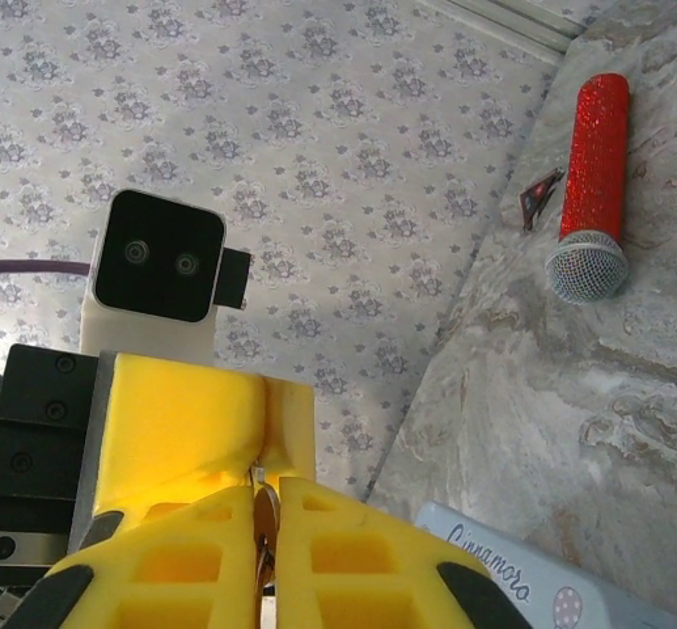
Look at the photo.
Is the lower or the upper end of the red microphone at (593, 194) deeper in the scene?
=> The upper end
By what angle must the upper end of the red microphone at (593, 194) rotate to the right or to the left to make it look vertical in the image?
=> Turn it 6 deg to the left
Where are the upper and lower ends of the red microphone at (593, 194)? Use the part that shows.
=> (605, 73) and (583, 304)
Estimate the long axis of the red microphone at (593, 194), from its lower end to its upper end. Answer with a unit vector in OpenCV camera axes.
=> (0.29, -0.81, 0.50)
